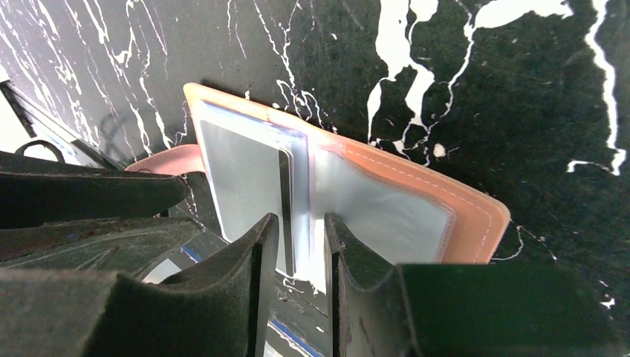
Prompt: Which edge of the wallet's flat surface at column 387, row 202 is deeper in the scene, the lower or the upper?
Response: the lower edge

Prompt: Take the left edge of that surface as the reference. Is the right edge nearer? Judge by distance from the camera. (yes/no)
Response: yes

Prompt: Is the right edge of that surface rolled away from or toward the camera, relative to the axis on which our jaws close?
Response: toward the camera

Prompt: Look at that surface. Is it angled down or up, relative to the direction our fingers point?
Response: up

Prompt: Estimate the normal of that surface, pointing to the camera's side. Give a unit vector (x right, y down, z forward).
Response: x=-0.62, y=0.39, z=-0.68

